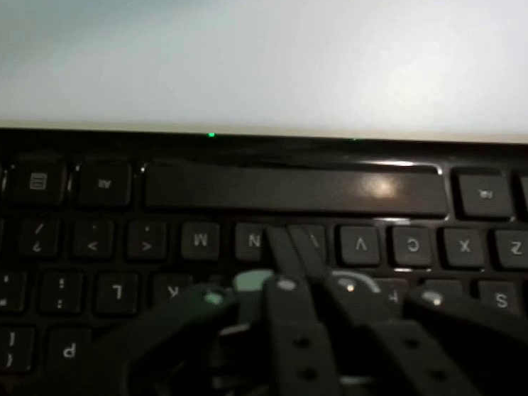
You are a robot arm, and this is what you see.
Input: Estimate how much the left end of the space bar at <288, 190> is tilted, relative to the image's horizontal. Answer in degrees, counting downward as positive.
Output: -3
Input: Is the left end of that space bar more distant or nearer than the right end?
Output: nearer
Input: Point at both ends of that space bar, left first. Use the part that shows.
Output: <145, 183> and <447, 198>
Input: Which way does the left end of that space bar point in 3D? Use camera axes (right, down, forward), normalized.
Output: (-0.99, -0.05, -0.16)
